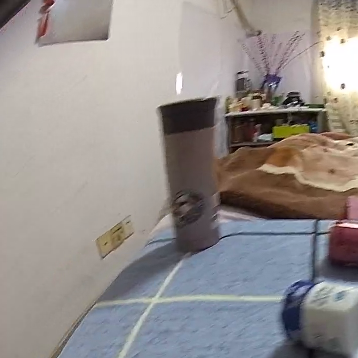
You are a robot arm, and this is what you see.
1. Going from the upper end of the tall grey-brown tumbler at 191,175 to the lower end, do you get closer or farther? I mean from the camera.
farther
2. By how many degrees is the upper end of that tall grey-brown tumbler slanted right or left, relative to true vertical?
right by 1 deg
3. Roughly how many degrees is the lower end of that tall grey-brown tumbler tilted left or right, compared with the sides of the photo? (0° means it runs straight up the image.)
right by 5 deg
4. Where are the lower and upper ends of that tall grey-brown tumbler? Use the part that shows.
200,251 and 188,99
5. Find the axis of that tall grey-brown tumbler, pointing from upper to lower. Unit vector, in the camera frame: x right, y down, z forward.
(0.16, 0.97, 0.19)
